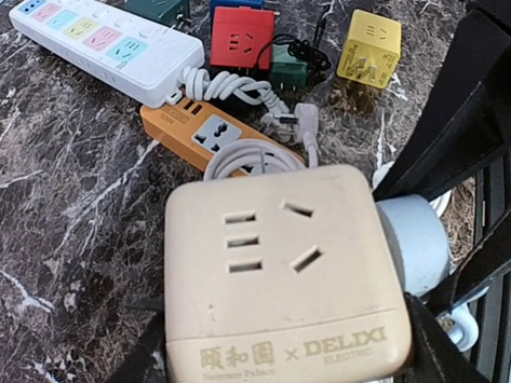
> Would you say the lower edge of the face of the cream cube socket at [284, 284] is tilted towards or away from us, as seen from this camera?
Towards us
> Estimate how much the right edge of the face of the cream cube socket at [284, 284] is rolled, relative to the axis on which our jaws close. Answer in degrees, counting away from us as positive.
1
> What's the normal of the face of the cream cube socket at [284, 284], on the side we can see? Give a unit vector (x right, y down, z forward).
(-0.08, -0.55, -0.83)
